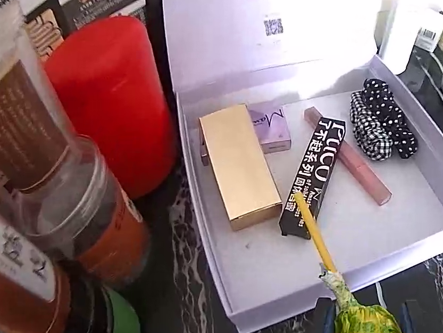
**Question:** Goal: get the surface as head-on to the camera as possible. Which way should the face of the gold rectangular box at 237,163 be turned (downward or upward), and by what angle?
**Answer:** Turn it 27 deg downward

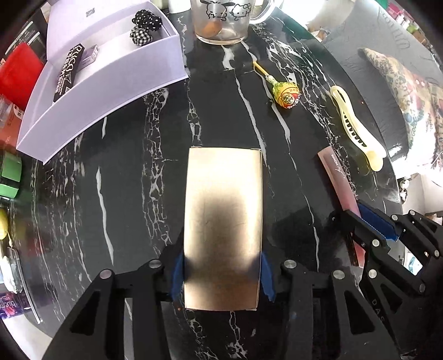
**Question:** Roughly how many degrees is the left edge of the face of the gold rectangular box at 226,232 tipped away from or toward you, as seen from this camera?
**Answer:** 4 deg toward me

